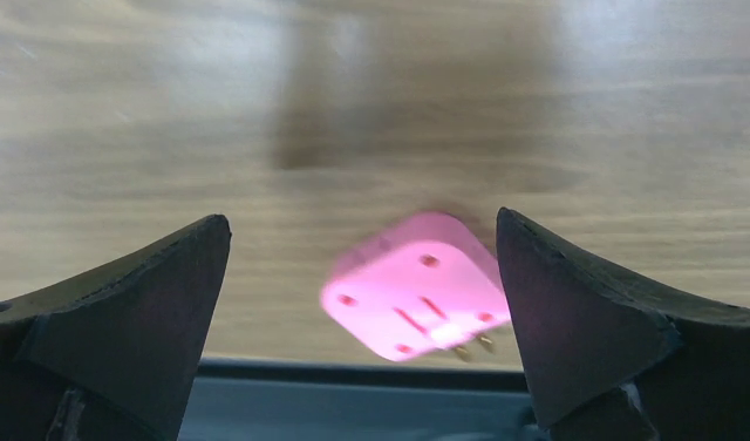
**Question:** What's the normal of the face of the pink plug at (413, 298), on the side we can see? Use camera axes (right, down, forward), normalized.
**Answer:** [-0.10, 0.64, -0.76]

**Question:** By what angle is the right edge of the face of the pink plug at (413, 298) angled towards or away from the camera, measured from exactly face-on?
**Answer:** Towards the camera by 3°.

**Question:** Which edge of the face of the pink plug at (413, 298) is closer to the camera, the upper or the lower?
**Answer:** The upper edge.

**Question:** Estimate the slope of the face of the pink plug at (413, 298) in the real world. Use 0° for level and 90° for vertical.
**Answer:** 1°.

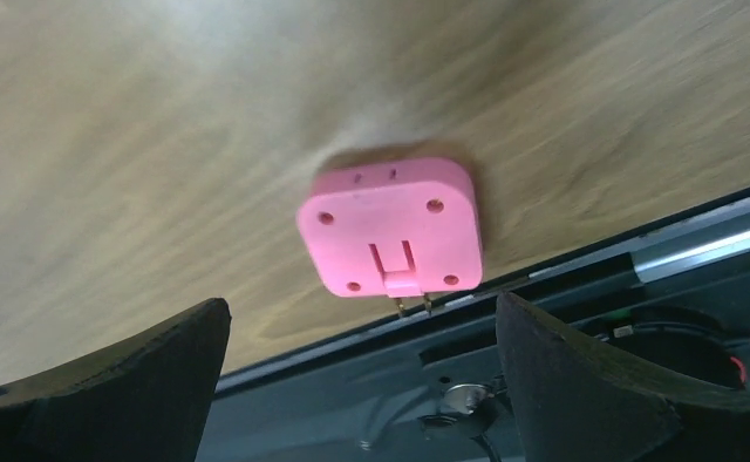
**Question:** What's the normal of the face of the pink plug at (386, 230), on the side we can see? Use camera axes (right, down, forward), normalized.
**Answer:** [-0.16, 0.64, -0.75]

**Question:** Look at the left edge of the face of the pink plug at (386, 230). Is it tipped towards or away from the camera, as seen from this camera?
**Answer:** Away from the camera.

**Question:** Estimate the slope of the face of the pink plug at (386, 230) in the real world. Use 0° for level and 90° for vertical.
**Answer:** 0°.

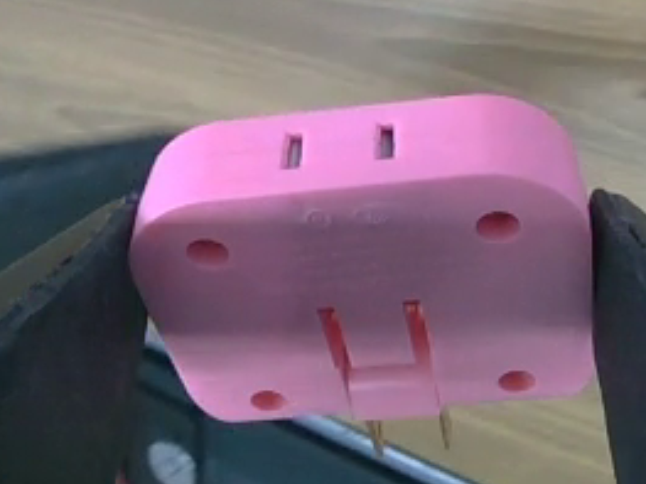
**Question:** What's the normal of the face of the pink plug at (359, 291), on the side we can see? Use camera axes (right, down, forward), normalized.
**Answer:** [-0.08, 0.74, -0.67]

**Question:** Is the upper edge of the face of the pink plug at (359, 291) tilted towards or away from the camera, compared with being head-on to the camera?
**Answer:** Towards the camera.

